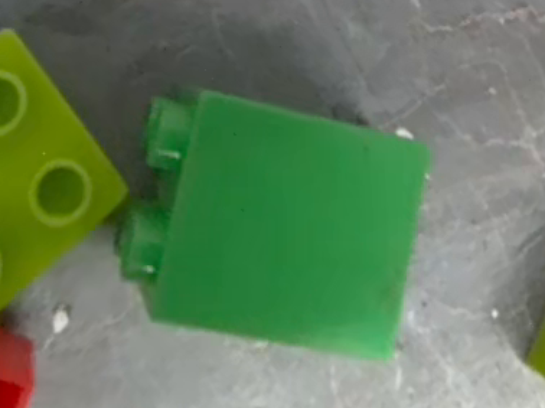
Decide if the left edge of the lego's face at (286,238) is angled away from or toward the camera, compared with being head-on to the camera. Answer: toward
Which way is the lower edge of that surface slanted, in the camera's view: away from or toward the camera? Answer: away
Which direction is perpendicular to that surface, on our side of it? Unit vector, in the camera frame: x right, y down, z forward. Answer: [0.23, 0.17, -0.96]
